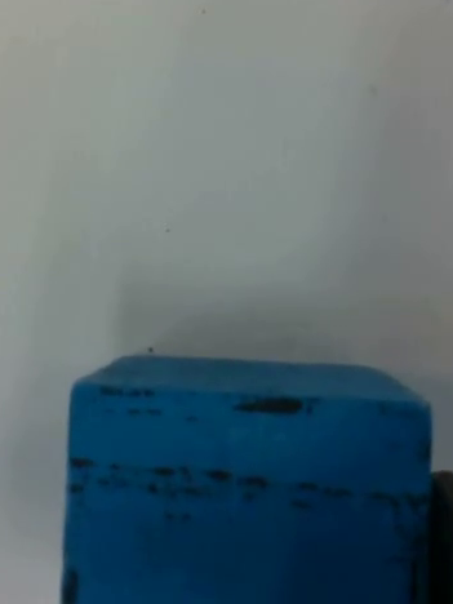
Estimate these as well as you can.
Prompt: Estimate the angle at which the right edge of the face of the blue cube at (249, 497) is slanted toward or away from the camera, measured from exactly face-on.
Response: toward the camera by 1 degree

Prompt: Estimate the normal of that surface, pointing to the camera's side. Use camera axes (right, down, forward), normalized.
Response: [-0.05, -0.06, -1.00]

